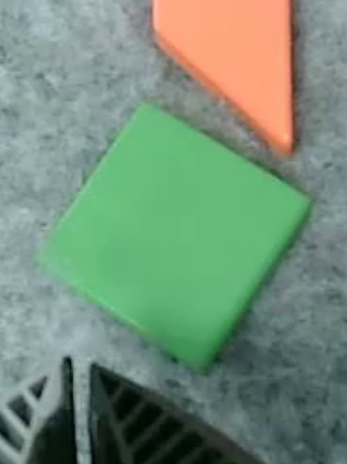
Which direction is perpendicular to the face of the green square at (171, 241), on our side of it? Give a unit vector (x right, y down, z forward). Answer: [-0.08, -0.24, -0.97]
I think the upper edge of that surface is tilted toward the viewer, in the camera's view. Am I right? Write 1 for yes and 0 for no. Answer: 0
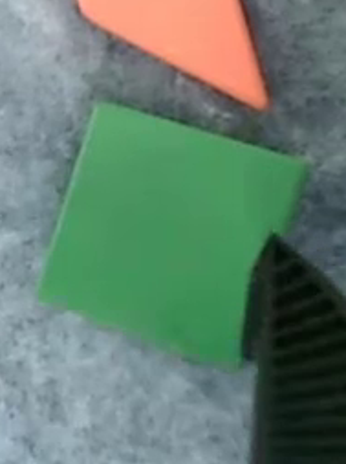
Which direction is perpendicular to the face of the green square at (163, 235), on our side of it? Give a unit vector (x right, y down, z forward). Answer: [-0.08, 0.07, -0.99]
